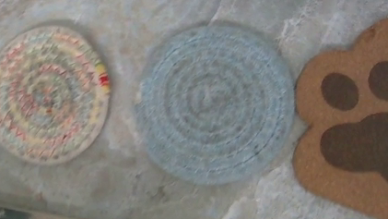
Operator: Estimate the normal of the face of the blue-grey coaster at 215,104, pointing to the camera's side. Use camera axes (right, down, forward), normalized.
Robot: x=-0.02, y=-0.11, z=-0.99
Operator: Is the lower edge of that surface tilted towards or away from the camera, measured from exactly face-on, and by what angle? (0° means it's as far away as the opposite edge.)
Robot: Towards the camera by 7°
